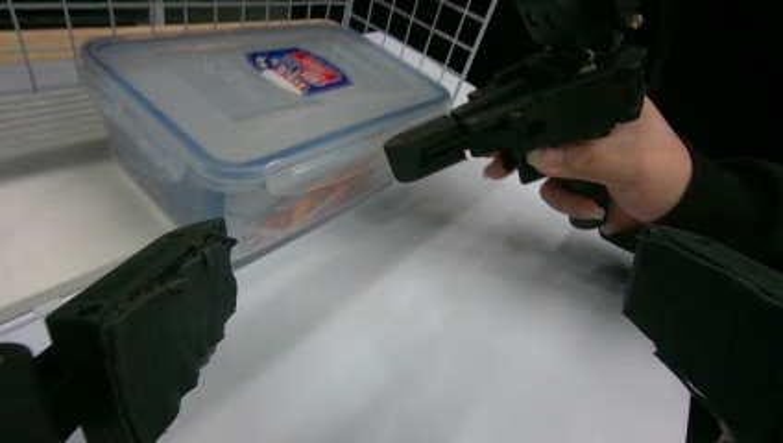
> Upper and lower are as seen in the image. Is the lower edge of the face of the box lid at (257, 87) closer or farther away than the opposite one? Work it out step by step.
Normal (right, down, forward): (0.26, -0.67, -0.69)
Result: closer
